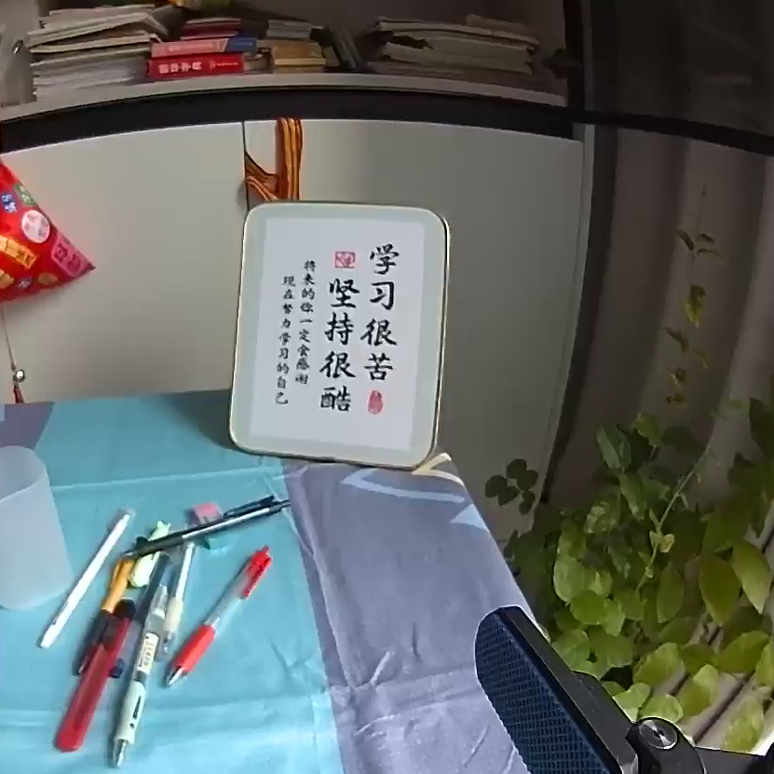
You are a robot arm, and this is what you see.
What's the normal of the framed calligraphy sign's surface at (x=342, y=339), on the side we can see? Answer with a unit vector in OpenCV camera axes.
(-0.04, -0.01, -1.00)
